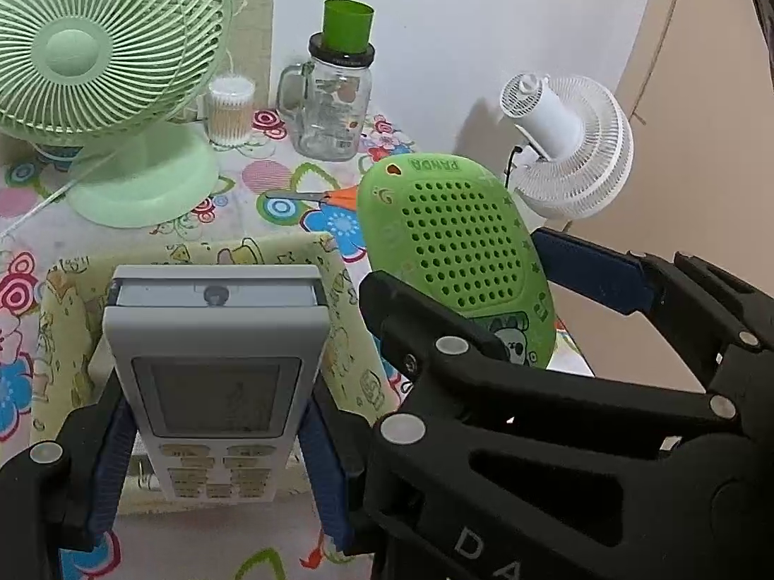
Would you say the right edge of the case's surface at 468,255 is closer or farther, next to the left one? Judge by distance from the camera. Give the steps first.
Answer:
Normal (right, down, forward): x=0.42, y=-0.36, z=-0.83
Result: Farther
